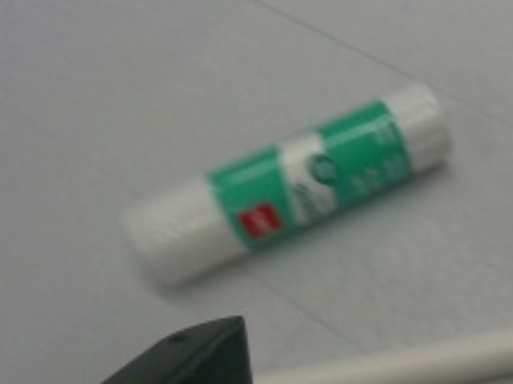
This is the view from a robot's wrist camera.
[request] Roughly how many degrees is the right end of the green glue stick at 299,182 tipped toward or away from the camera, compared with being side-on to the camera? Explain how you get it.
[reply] Ends: right 443,117; left 140,255
Axis, left to right (right, down, forward): x=0.89, y=-0.45, z=-0.12
Result: 3° toward the camera.
